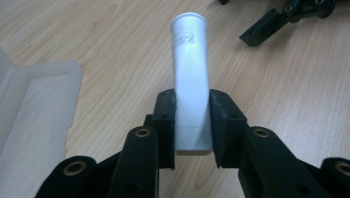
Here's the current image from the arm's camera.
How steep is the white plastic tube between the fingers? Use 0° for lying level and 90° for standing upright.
9°

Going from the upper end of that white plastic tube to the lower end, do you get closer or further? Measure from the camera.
closer

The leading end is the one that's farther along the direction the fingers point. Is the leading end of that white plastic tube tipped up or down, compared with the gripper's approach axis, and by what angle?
up by 54°

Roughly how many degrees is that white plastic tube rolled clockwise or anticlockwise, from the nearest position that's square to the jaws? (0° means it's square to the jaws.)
anticlockwise by 1°

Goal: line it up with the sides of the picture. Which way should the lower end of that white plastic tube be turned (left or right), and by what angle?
turn it left by 2°

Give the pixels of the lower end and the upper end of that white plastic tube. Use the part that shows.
(193, 154) and (187, 12)

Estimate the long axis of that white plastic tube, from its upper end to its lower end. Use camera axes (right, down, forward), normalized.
[0.01, 0.95, -0.33]

